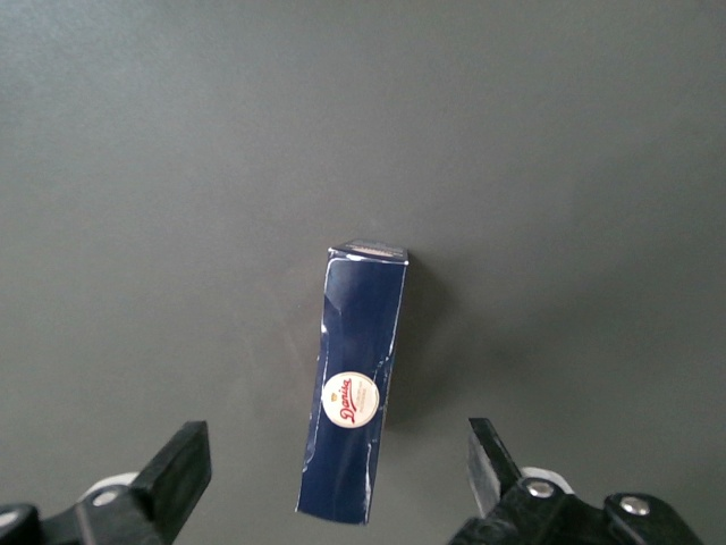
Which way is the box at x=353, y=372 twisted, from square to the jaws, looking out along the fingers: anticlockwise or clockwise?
clockwise
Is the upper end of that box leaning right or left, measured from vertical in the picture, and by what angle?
9° right
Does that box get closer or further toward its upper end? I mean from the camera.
closer
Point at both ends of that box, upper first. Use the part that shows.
x=373, y=241 and x=330, y=520
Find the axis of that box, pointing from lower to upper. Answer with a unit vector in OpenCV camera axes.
[0.15, -0.98, -0.09]
